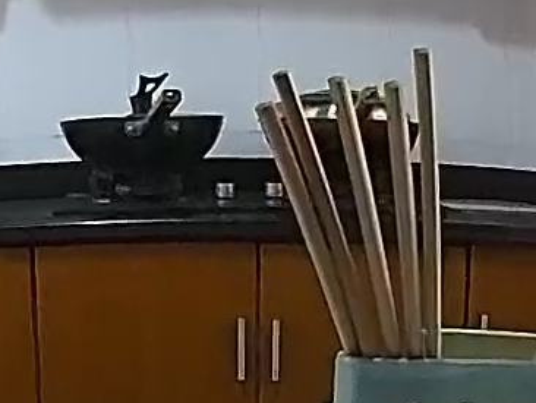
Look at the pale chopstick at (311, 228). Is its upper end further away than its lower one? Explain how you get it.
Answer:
Ends: upper (265, 102); lower (354, 355)
Axis, lower to upper (right, down, forward): (-0.32, -0.88, -0.35)
Result: no
